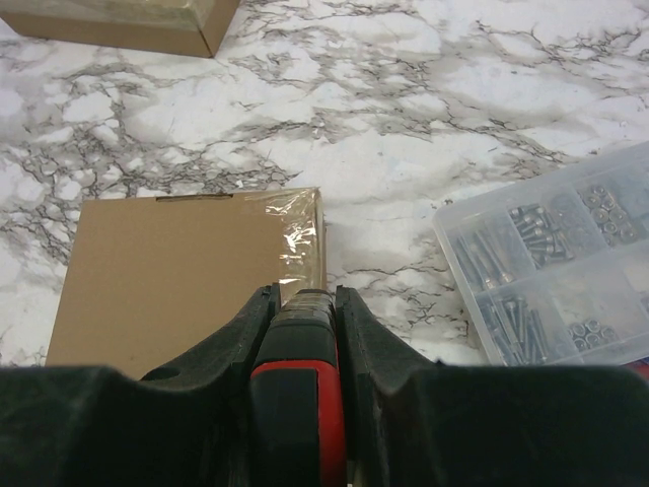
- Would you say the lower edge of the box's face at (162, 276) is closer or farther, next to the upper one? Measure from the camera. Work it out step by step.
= Normal (right, down, forward): x=-0.13, y=-0.34, z=-0.93
Result: closer
